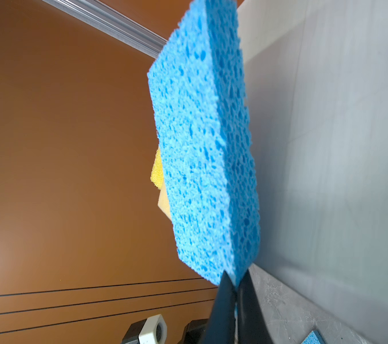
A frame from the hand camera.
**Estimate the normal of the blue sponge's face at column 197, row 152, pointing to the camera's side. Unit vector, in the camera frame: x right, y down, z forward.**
x=-0.84, y=0.19, z=-0.51

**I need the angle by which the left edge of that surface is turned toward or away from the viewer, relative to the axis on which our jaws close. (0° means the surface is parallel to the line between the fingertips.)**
46° away from the viewer

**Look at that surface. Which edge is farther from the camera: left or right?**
The left edge

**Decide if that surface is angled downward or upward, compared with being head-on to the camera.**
Downward

